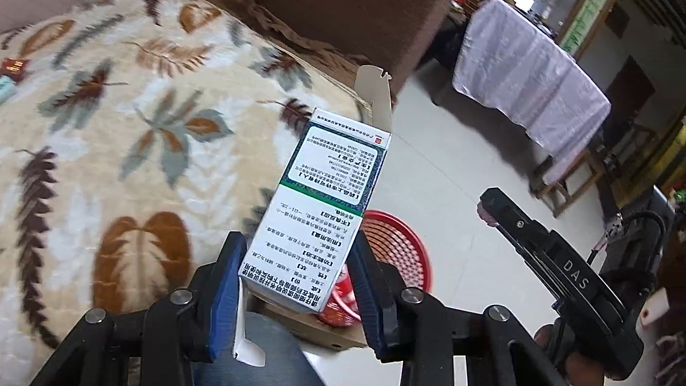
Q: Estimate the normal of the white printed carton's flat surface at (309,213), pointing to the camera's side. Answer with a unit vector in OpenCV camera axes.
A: x=0.00, y=-0.29, z=-0.96
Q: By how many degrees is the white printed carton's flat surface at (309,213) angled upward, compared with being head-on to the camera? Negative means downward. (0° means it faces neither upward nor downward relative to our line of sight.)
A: 13
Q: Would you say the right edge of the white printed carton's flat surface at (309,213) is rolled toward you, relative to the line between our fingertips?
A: yep
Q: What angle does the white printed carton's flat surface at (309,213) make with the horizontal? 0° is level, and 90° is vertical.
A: 31 degrees
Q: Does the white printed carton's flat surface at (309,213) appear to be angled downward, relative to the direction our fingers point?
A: nope
